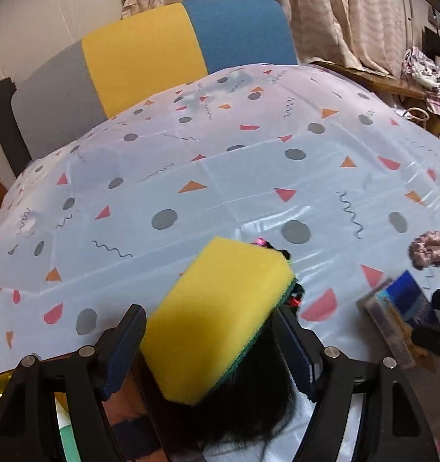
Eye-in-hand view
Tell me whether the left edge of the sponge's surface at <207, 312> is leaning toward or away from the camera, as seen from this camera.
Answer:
away from the camera
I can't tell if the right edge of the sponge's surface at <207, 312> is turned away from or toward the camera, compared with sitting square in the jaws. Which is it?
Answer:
toward the camera
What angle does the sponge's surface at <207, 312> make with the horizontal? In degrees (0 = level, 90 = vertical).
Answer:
16°
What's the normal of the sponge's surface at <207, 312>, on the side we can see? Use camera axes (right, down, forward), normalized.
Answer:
x=-0.39, y=-0.62, z=-0.67
